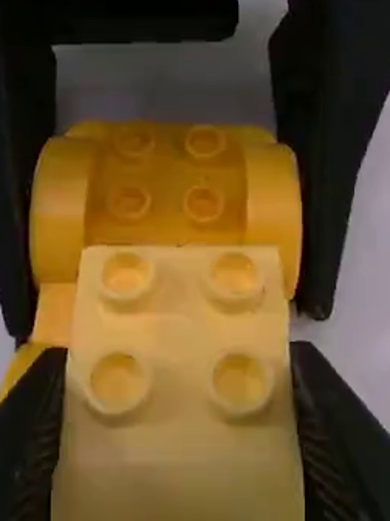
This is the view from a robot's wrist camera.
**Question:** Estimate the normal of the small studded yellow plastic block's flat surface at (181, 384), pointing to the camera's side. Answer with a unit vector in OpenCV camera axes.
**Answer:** (0.03, -0.48, -0.88)

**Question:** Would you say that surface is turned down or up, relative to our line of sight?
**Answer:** Up

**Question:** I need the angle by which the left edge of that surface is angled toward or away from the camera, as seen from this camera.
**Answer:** 1 degree toward

